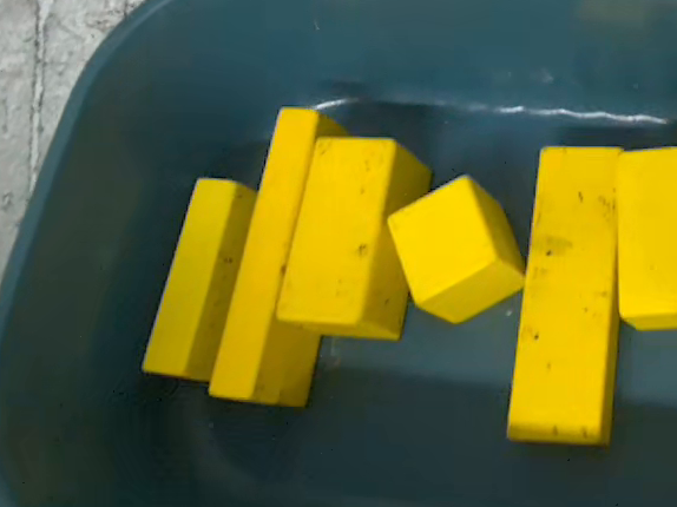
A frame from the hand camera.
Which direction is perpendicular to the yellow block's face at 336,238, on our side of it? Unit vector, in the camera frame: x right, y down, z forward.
[-0.51, -0.27, -0.82]

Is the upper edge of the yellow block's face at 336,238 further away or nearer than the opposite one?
Further away.

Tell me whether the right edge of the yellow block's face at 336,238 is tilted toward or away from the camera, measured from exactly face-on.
Toward.

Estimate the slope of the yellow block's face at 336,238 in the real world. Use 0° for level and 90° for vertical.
1°.

